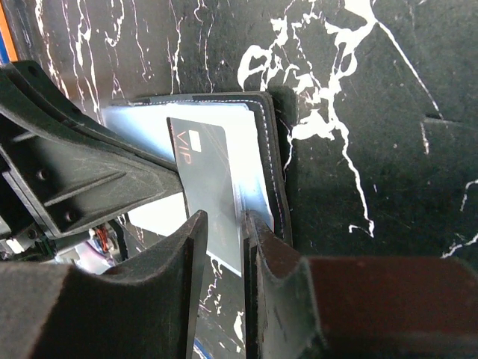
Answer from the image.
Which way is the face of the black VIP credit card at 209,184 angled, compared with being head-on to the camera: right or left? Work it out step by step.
Normal (right, down, forward): x=-0.72, y=0.34, z=-0.61
Result: left
